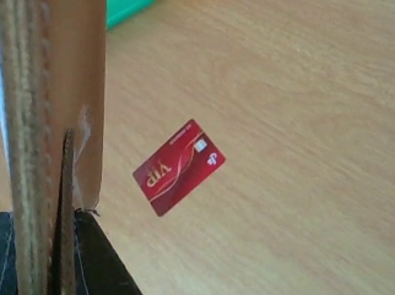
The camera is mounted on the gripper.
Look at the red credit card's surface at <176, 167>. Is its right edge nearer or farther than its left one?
Nearer.

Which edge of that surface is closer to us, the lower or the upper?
Lower.

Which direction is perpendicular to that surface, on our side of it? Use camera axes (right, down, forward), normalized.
x=-0.45, y=-0.17, z=-0.88

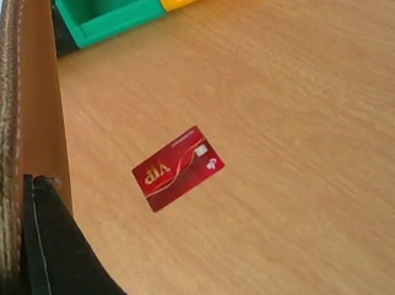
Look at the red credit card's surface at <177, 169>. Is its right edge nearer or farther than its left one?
Nearer.

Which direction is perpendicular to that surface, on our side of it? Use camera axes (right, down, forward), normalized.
x=-0.37, y=-0.31, z=-0.88

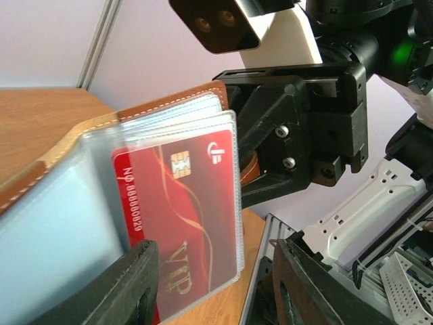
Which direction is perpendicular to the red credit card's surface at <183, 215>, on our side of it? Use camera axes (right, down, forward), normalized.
x=0.55, y=0.25, z=-0.80

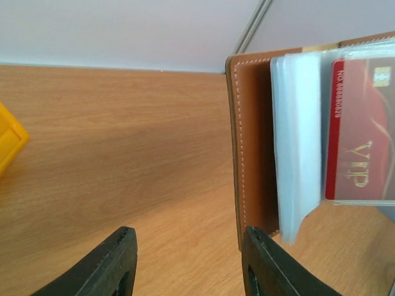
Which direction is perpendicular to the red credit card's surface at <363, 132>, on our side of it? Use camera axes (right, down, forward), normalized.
x=-0.19, y=0.21, z=-0.96

